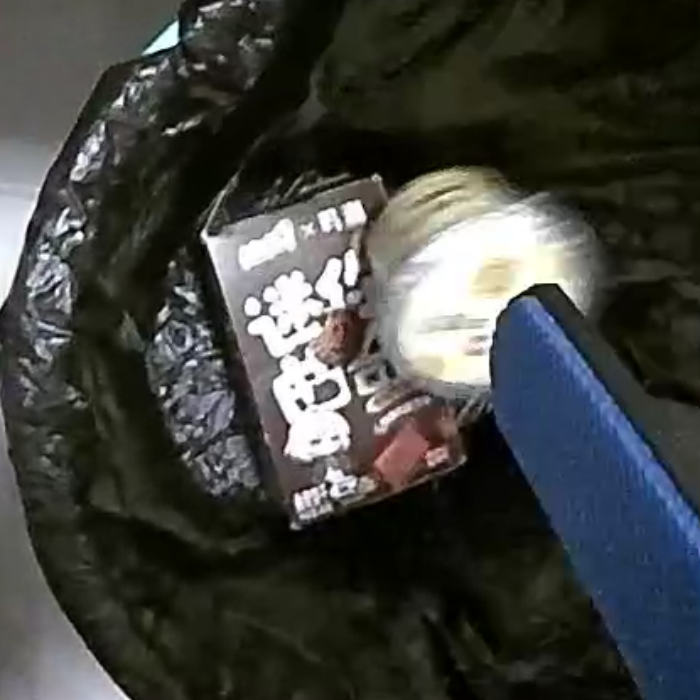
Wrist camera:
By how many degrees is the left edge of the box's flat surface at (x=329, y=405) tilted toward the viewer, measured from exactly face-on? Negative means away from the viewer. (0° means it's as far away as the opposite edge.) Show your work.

Normal (right, down, forward): (0.33, 0.33, -0.88)
Result: 20

